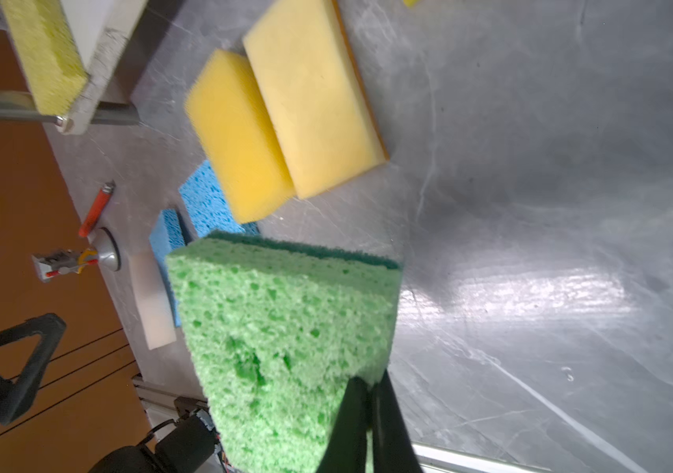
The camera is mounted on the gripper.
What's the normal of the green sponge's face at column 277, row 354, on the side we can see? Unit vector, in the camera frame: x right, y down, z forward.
x=-0.30, y=0.39, z=-0.87
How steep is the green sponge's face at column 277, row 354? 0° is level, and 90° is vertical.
19°
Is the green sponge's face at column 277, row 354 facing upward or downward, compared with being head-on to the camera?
down
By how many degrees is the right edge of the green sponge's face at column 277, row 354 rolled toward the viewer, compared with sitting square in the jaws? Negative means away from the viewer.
11
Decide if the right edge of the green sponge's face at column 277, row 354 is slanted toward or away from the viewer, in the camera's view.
toward
